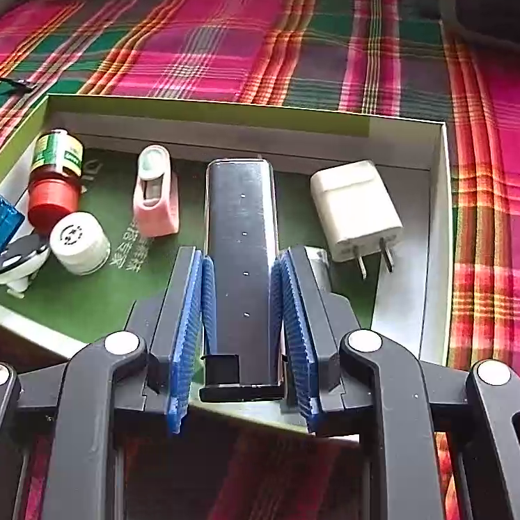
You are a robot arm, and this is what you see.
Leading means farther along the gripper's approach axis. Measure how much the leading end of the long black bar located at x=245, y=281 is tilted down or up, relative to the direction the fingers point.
37 deg up
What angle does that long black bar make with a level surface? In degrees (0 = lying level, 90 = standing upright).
6 deg
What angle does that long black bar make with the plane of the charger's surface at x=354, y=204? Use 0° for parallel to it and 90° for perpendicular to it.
3 deg
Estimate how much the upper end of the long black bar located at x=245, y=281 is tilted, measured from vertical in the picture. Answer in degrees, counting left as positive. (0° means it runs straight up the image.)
1
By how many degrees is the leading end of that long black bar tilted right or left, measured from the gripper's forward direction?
0 deg
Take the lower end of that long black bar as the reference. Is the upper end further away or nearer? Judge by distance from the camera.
further away
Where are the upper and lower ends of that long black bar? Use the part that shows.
x=243, y=158 and x=246, y=402
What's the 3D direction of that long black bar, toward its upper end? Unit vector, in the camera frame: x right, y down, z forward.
x=-0.03, y=-0.91, z=0.41
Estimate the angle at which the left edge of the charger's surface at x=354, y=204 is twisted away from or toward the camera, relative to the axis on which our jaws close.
9 deg away
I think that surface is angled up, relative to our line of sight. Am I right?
yes
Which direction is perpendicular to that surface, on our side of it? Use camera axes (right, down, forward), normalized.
x=-0.11, y=-0.45, z=-0.89
